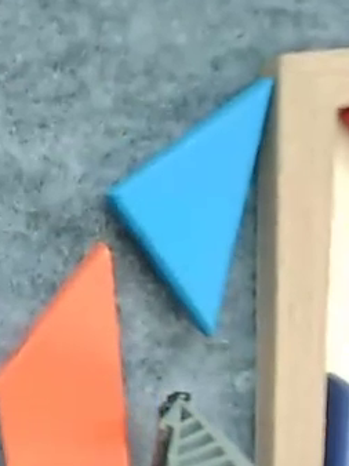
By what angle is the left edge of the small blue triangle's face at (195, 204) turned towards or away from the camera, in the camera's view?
Towards the camera by 20 degrees.
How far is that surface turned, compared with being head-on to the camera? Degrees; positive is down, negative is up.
-2
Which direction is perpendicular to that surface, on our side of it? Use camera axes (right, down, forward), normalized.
x=0.32, y=0.00, z=-0.95
